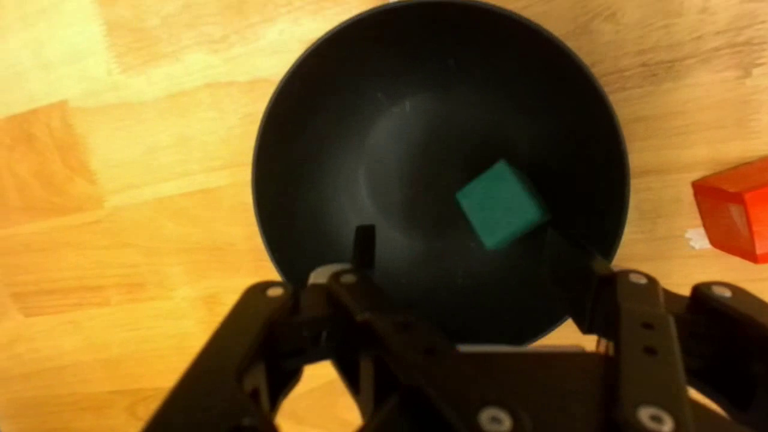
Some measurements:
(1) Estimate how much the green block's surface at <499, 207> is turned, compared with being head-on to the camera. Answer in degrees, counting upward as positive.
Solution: -10
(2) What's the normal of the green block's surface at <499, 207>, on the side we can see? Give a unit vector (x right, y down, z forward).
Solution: x=-0.31, y=0.19, z=-0.93
